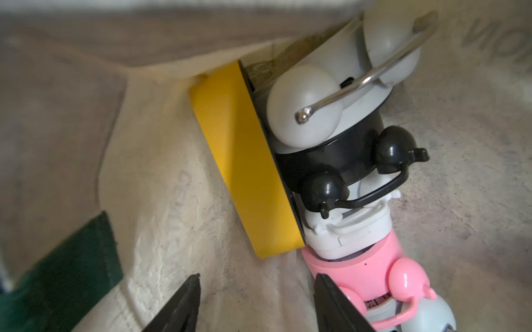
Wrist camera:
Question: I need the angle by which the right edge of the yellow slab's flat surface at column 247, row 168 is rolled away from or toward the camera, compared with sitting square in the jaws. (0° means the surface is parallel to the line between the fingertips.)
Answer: 8 degrees toward.

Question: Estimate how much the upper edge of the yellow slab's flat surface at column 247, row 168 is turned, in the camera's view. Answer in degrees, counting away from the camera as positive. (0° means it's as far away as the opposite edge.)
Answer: -17

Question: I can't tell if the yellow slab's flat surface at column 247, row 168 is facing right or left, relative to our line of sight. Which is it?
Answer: Left.

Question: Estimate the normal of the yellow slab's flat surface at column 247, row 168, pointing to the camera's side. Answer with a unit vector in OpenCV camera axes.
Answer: [-0.10, 0.27, -0.96]

